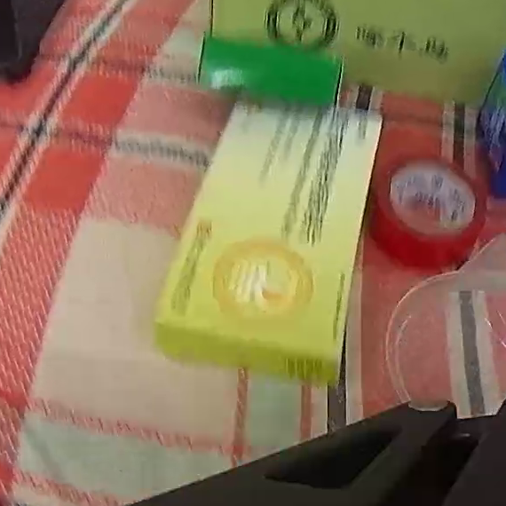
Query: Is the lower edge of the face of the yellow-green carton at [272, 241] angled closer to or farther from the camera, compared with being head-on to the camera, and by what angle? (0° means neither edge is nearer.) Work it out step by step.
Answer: Normal (right, down, forward): x=-0.03, y=-0.61, z=-0.79
Result: Closer by 38°.
